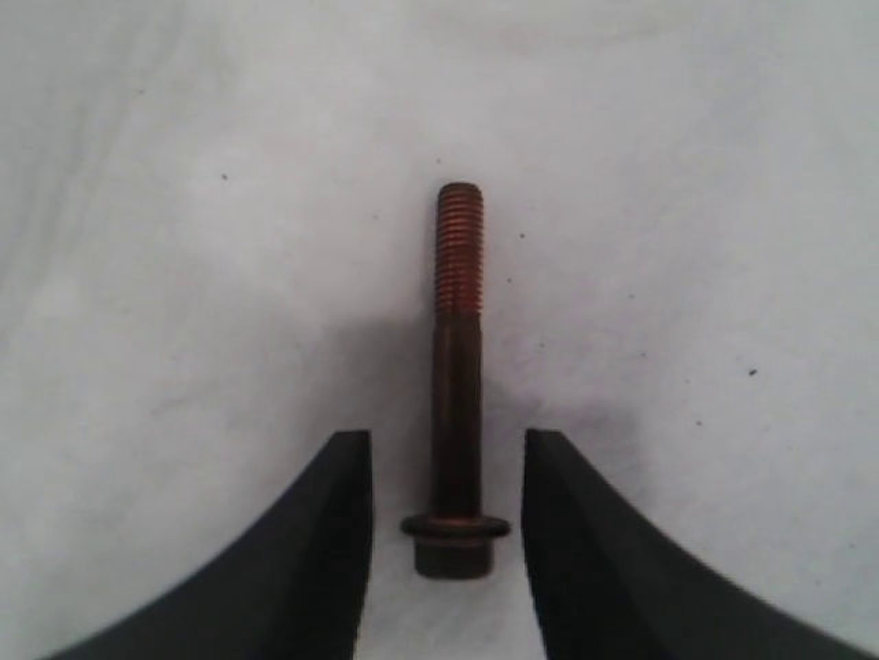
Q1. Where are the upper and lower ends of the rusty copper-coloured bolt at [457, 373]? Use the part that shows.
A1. [459, 183] and [455, 578]

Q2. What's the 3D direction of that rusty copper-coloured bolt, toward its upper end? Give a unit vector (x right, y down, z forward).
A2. (0.02, -0.99, 0.12)

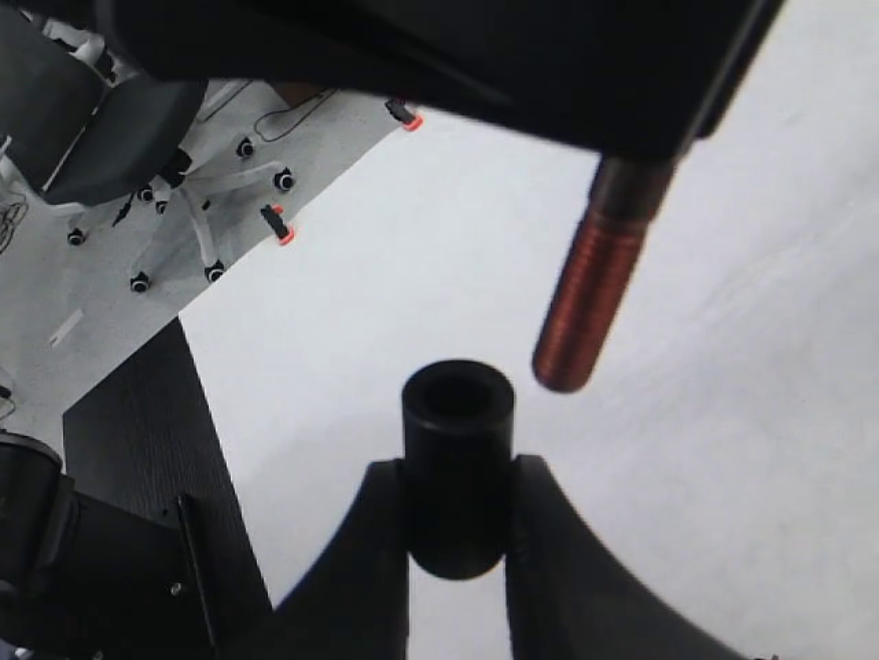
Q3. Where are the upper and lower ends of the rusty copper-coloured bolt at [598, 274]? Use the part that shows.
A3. [645, 153] and [552, 390]

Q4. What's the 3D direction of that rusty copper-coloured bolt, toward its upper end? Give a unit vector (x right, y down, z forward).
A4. (0.19, -0.77, -0.61)

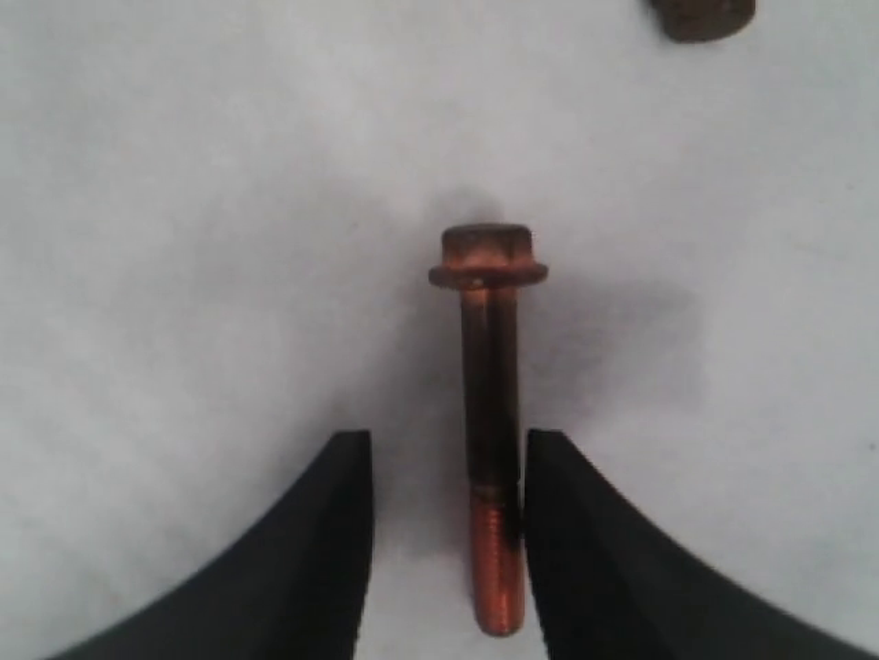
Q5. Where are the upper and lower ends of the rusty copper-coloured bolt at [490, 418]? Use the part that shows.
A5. [482, 224] and [500, 635]

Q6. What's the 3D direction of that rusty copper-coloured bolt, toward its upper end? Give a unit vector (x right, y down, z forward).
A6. (-0.06, -0.95, -0.29)

